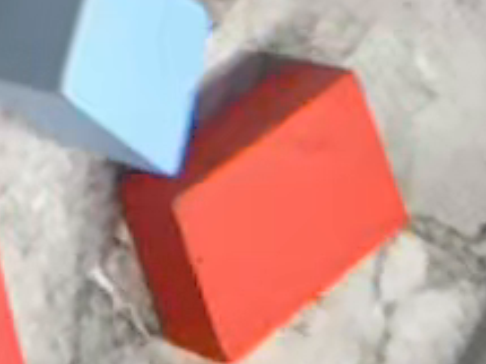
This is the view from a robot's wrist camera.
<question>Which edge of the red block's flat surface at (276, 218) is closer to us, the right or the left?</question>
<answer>Left</answer>
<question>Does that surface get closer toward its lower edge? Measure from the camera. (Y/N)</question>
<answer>N</answer>
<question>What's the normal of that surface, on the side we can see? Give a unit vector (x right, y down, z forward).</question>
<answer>[0.75, 0.11, -0.65]</answer>
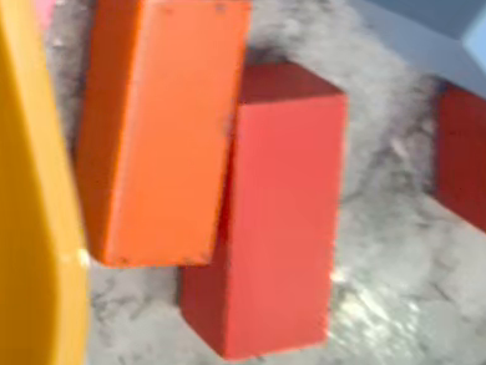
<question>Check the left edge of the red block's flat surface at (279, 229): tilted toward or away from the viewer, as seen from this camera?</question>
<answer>Toward</answer>
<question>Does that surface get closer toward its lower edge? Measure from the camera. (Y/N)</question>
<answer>N</answer>
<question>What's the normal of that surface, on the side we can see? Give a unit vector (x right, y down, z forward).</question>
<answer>[0.63, 0.47, -0.62]</answer>
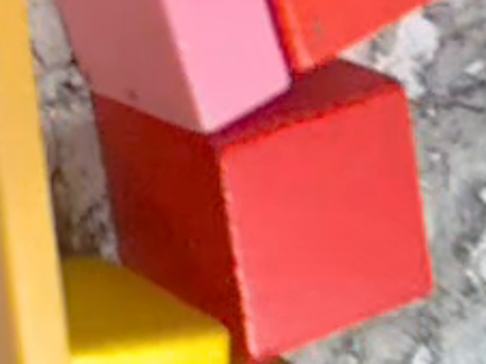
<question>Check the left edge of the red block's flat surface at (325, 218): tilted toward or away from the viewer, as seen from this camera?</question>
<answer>Toward</answer>
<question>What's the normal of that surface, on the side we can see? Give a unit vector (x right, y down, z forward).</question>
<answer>[0.60, 0.28, -0.75]</answer>
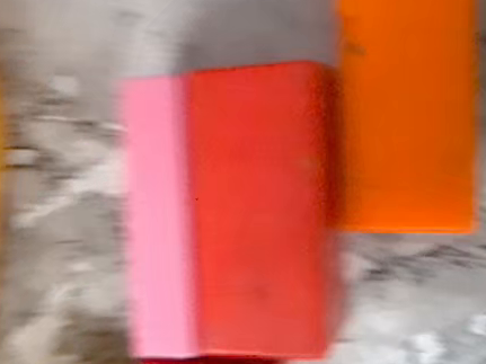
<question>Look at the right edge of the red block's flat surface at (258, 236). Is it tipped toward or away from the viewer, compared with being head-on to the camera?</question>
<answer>Toward</answer>
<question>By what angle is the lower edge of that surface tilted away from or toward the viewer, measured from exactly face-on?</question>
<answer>Away by 7 degrees</answer>
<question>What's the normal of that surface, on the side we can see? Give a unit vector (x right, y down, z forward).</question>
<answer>[-0.28, 0.06, -0.96]</answer>
